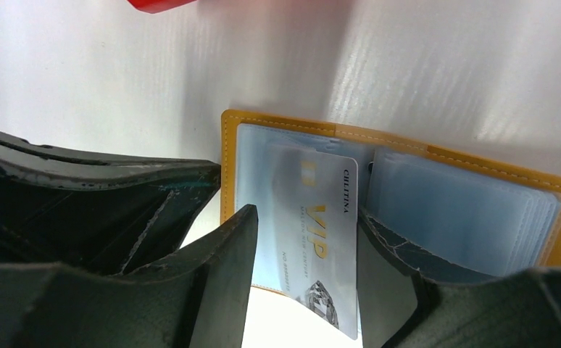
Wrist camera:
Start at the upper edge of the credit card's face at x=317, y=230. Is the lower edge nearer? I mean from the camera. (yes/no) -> no
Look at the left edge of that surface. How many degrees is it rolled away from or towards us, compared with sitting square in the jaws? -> away by 35°
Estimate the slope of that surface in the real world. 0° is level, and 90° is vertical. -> 14°
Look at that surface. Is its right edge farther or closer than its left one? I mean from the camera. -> closer
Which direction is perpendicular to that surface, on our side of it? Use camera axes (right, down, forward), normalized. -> [-0.64, 0.24, -0.73]
